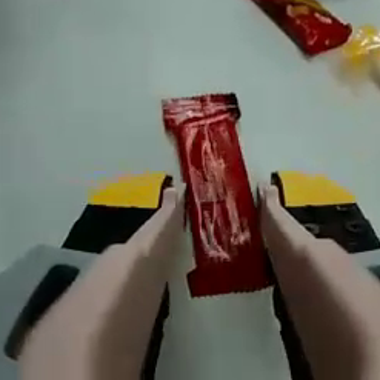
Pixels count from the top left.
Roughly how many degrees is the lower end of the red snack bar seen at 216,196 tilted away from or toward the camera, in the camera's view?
toward by 26 degrees

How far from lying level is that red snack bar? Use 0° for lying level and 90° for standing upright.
1 degree

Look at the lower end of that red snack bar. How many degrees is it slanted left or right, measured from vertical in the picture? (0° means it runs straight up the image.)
right by 13 degrees

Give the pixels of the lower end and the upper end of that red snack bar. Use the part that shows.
241,293 and 194,95

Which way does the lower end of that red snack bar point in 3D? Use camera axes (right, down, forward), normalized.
(0.15, 0.89, -0.43)

